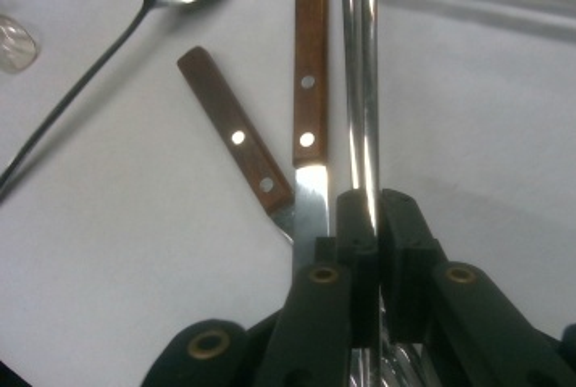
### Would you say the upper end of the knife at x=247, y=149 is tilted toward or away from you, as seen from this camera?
Away.

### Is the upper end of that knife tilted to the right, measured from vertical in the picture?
Nope.

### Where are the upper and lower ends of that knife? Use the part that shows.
x=189, y=50 and x=298, y=236

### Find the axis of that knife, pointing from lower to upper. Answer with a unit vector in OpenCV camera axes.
[-0.47, -0.77, 0.43]

